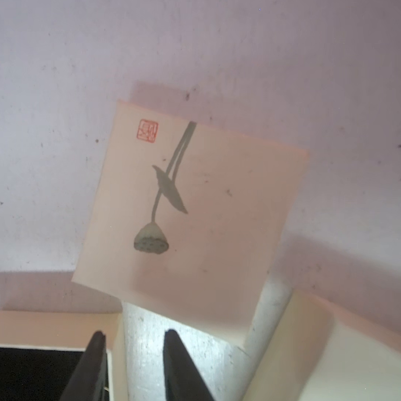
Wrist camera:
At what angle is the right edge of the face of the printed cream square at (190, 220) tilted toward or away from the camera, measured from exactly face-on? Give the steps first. Normal (right, down, forward): [0.09, 0.06, -0.99]
Result: away from the camera by 3 degrees
